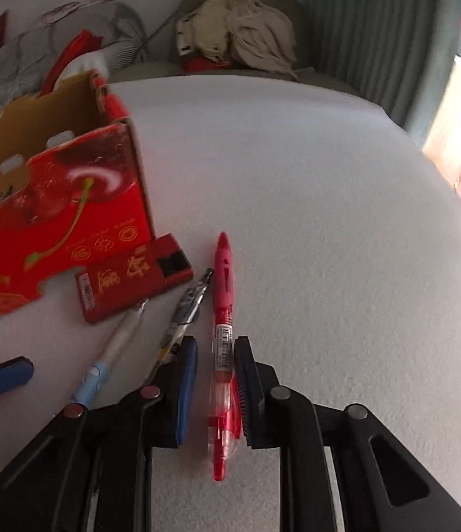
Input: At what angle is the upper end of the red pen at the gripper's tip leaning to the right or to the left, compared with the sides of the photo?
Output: 0°
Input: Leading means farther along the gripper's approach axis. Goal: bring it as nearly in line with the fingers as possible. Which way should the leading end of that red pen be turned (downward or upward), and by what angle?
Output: turn it 42° down
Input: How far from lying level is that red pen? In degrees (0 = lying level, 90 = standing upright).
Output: 2°
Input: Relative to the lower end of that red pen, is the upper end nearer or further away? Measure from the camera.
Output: further away
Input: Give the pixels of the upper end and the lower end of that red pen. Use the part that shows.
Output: (223, 232) and (222, 480)
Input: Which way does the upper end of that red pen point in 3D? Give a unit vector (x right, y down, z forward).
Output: [-0.02, -0.81, 0.59]
